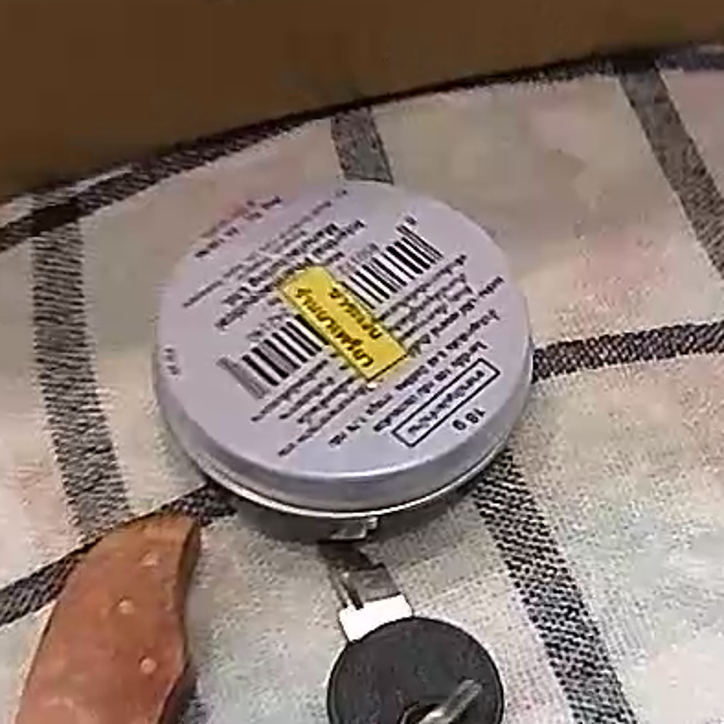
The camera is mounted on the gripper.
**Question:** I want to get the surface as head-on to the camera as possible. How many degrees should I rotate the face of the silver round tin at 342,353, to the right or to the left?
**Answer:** 0 deg.

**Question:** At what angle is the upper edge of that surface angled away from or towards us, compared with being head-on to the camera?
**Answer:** 33 deg away.

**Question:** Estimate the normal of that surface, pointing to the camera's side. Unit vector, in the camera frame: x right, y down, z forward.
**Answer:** (0.02, -0.54, -0.84)

